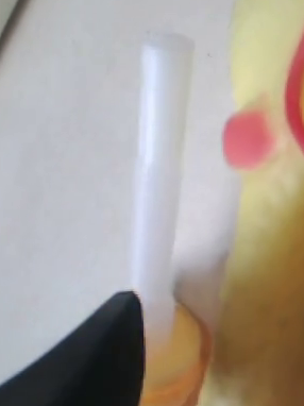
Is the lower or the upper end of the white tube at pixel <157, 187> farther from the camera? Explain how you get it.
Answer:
Ends: upper <167, 33>; lower <146, 341>
Axis, lower to upper (right, down, forward): [0.06, -0.95, -0.31]
Result: Lower.
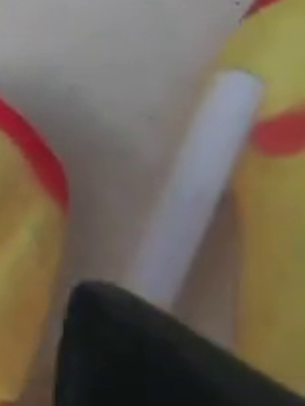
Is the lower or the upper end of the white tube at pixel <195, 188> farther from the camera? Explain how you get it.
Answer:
Ends: upper <245, 72>; lower <146, 301>
Axis, lower to upper (right, down, forward): [0.38, -0.91, 0.14]
Result: Upper.
